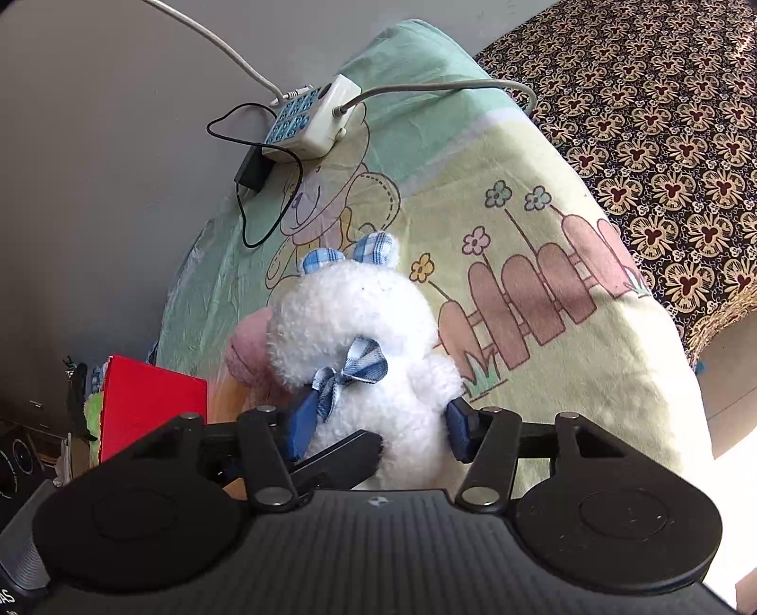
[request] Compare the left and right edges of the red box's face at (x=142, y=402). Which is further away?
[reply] the right edge
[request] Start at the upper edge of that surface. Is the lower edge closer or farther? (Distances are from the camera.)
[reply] closer
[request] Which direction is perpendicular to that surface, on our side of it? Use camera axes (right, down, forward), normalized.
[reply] (0.72, -0.53, -0.46)
